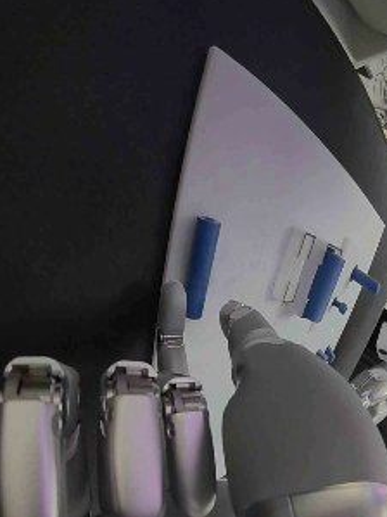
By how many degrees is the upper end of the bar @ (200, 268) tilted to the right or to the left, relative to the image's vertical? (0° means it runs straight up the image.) Right by 10°
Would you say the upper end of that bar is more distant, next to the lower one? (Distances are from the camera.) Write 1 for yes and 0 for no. 0
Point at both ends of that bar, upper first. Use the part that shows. (209, 217) and (191, 319)
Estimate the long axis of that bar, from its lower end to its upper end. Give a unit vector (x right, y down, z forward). x=0.20, y=-0.95, z=-0.26
